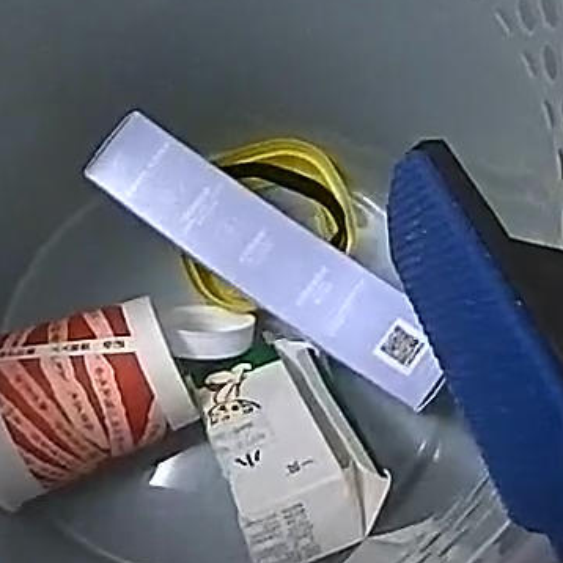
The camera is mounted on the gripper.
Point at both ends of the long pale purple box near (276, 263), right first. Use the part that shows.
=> (448, 380) and (105, 140)
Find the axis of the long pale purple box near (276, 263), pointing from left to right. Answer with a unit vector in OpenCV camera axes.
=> [0.80, 0.58, -0.15]
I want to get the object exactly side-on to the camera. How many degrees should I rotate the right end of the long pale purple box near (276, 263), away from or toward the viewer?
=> turn it away from the viewer by 10°
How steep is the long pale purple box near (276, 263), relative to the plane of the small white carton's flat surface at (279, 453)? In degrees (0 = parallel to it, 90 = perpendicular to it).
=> 31°
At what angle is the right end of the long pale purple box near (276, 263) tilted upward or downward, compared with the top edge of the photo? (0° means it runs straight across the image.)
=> downward by 35°
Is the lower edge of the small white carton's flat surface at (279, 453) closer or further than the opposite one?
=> closer
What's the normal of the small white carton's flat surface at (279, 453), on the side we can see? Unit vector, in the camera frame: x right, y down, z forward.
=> [-0.23, -0.74, -0.63]
